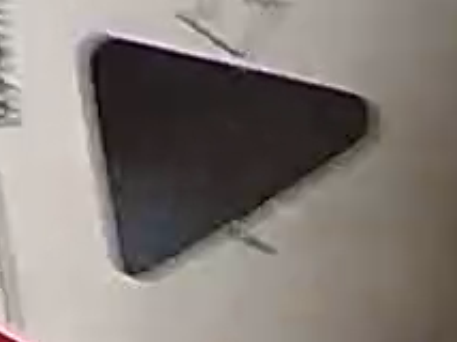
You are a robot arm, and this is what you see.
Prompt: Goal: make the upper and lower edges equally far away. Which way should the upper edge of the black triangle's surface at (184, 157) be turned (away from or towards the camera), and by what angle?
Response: Turn it 3 degrees away from the camera.

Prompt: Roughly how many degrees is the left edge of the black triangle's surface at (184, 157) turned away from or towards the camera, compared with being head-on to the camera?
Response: 6 degrees towards.

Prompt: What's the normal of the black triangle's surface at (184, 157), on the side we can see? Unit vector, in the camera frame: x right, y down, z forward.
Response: [0.13, 0.07, -0.99]

